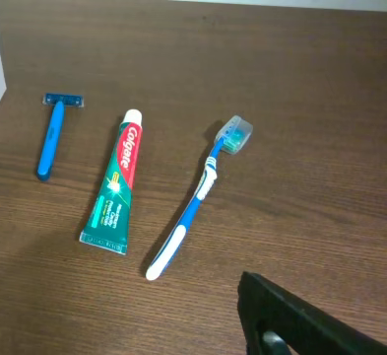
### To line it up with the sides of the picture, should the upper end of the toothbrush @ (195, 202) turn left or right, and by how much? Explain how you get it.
Ends: upper (239, 117); lower (152, 282)
Result: Turn it left by 28°

